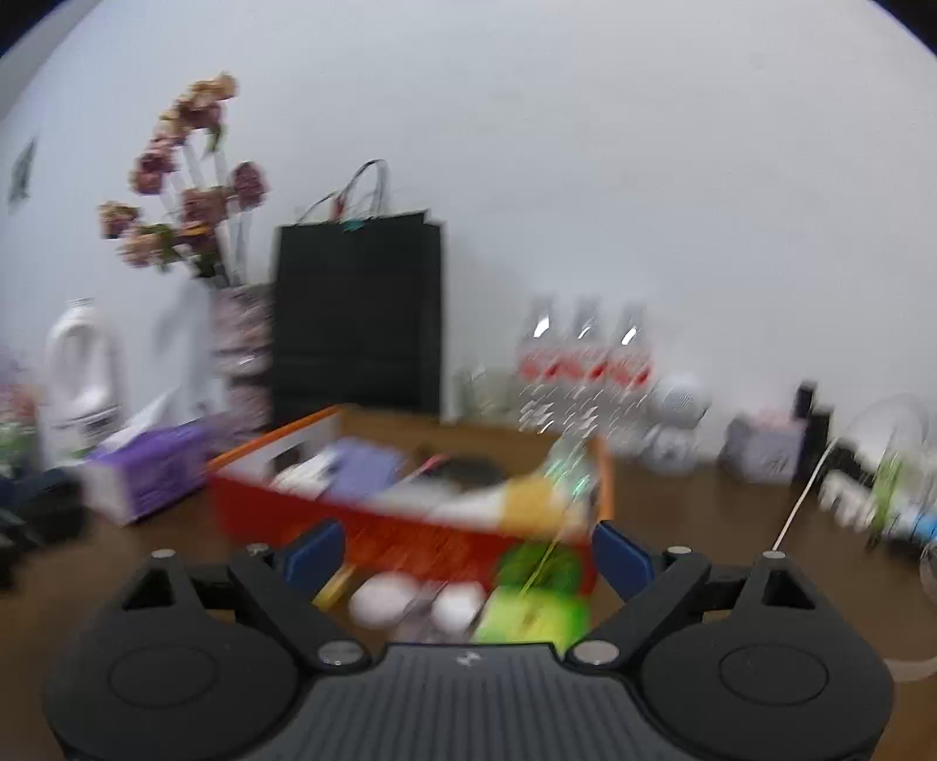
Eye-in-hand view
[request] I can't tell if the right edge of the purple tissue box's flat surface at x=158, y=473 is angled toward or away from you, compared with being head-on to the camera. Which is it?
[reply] Away from me
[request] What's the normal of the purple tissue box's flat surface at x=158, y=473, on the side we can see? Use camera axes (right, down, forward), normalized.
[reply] [0.96, 0.05, -0.27]
